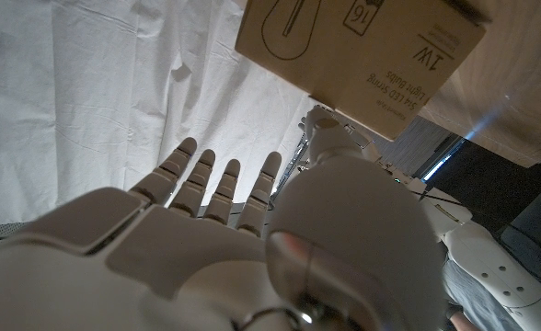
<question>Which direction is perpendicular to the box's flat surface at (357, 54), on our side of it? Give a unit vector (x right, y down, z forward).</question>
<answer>[0.07, 0.48, -0.87]</answer>
